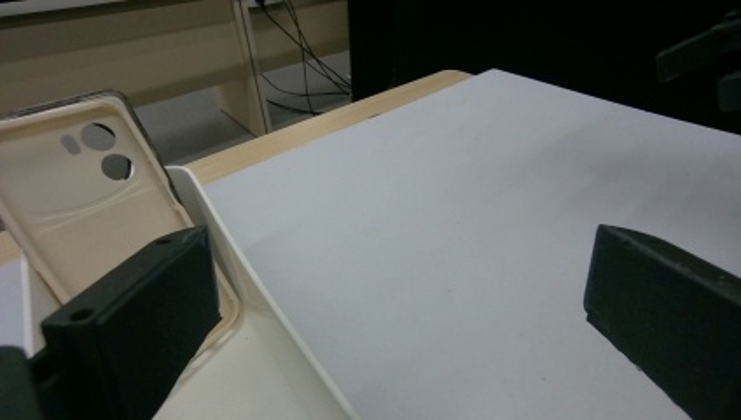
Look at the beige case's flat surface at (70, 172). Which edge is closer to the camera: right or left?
the left edge

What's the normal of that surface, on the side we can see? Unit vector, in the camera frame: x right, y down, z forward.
(0.73, -0.05, -0.68)

